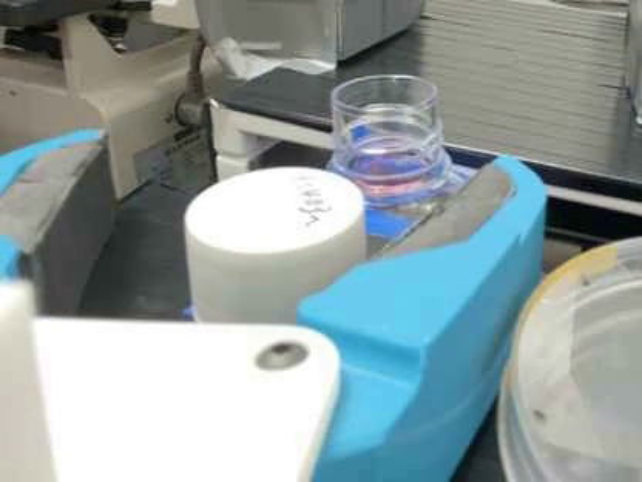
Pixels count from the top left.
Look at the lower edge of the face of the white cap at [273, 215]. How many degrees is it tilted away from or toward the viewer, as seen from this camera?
58° toward
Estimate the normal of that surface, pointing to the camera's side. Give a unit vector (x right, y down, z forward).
[-0.06, -0.82, -0.57]
